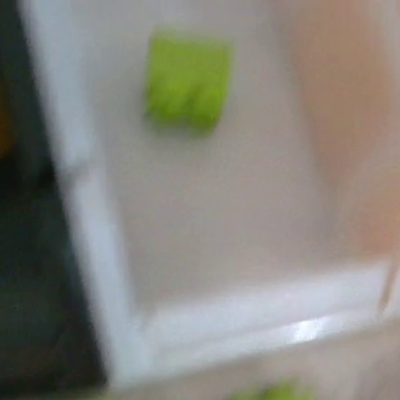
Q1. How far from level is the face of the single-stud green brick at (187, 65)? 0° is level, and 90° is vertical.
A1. 2°

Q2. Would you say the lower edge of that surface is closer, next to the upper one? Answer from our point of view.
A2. yes

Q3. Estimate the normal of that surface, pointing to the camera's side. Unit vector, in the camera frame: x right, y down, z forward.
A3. [0.15, -0.36, -0.92]

